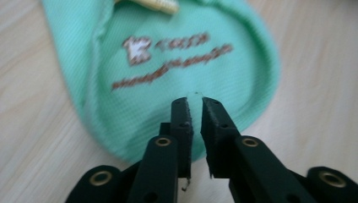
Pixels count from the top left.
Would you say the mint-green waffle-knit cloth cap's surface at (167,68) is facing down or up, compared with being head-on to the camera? up
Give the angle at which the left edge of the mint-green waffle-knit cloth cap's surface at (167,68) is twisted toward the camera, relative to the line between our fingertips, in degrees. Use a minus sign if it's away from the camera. 10
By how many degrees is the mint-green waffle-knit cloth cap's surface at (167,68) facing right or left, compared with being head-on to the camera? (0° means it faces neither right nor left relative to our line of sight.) right by 8 degrees
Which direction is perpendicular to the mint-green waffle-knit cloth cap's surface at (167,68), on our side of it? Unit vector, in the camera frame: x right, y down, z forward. x=0.18, y=-0.35, z=-0.92
